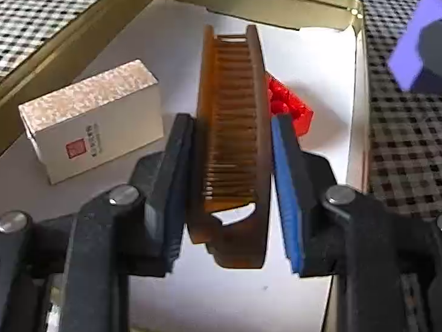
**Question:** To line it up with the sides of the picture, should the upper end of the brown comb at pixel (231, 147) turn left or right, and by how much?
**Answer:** Turn it 1 degree right.

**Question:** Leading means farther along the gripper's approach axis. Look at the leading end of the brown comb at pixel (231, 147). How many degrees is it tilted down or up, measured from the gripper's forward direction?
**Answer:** 25 degrees up.

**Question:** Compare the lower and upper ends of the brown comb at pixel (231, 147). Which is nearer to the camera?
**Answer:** Lower.

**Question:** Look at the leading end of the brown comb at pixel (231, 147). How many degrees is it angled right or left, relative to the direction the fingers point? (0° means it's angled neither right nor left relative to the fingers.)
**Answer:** 1 degree left.

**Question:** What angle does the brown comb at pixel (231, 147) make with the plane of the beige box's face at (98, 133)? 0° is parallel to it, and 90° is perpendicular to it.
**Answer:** 48 degrees.

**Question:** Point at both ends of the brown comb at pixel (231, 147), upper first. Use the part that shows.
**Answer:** (228, 25) and (234, 268)

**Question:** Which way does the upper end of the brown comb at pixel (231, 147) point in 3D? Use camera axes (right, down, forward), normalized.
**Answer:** (0.00, -0.88, 0.48)

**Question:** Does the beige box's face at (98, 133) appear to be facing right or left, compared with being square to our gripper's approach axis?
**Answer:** Right.

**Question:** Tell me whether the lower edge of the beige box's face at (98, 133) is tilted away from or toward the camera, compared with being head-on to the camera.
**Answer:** Away.

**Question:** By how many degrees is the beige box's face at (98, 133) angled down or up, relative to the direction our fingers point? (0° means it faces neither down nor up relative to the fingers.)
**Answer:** 14 degrees down.

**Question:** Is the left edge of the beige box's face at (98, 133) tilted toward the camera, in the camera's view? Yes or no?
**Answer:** Yes.

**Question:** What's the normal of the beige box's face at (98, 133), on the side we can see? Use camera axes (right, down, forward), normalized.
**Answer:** (0.65, 0.58, -0.49)

